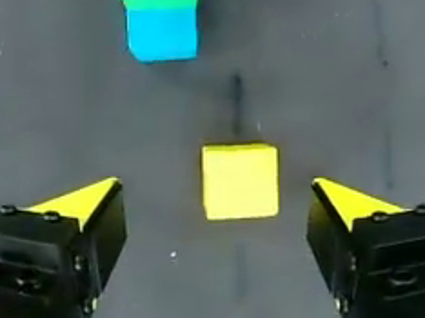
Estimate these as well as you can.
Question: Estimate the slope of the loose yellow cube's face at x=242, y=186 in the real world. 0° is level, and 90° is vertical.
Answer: 2°

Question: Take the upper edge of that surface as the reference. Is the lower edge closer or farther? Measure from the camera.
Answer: Farther

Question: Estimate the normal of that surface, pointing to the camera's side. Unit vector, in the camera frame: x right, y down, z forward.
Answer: x=0.01, y=0.09, z=-1.00

